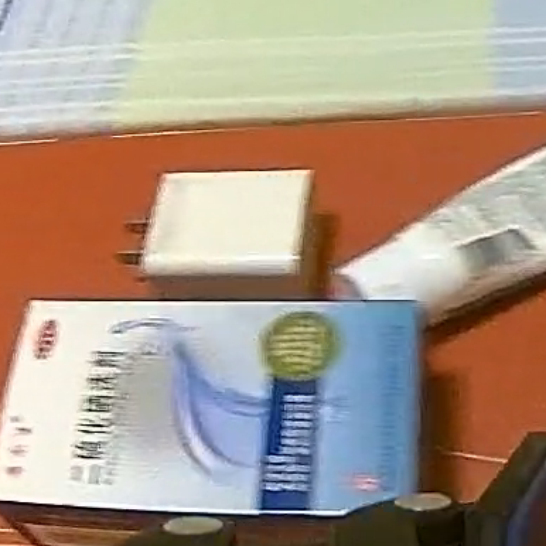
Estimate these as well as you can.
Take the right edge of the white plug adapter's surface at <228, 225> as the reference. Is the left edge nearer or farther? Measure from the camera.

farther

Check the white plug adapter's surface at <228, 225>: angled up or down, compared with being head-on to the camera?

up

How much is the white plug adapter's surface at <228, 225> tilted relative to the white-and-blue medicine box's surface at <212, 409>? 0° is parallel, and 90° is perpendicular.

0 degrees

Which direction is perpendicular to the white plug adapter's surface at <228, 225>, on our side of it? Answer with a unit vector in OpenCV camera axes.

[-0.22, -0.57, -0.79]

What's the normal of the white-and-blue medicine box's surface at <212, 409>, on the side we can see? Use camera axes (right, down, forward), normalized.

[-0.21, -0.57, -0.79]

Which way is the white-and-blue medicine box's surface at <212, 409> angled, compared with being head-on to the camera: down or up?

up

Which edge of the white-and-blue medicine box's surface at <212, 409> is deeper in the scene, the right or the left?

left

